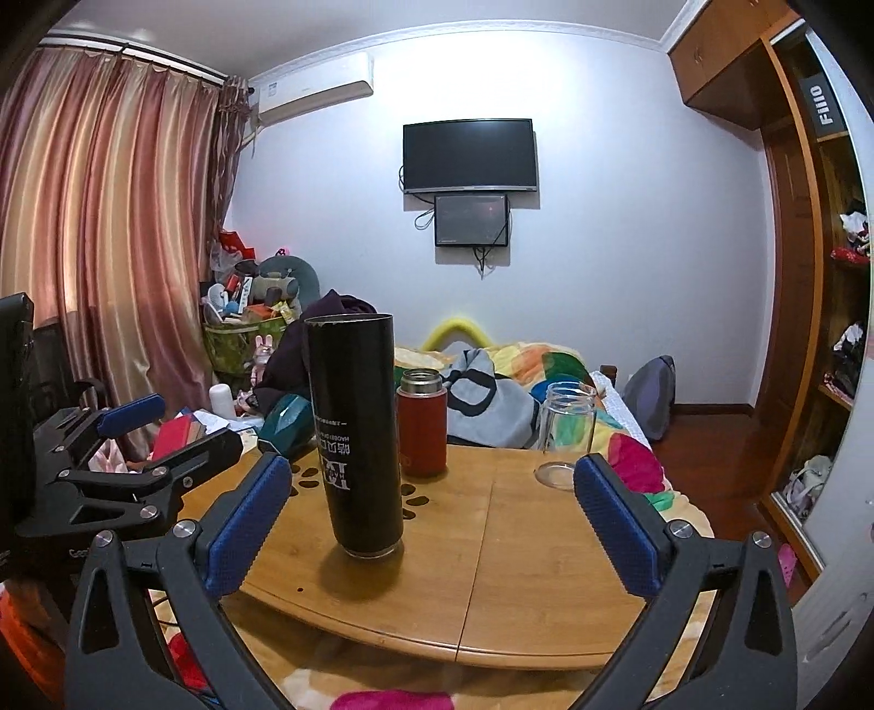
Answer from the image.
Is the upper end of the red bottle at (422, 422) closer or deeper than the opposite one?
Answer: closer
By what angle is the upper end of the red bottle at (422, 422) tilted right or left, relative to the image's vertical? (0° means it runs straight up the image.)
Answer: 1° right
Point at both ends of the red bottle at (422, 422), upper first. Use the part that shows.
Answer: (423, 368) and (421, 477)
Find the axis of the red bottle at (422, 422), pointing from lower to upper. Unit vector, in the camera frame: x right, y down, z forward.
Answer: (0.02, -0.99, -0.14)
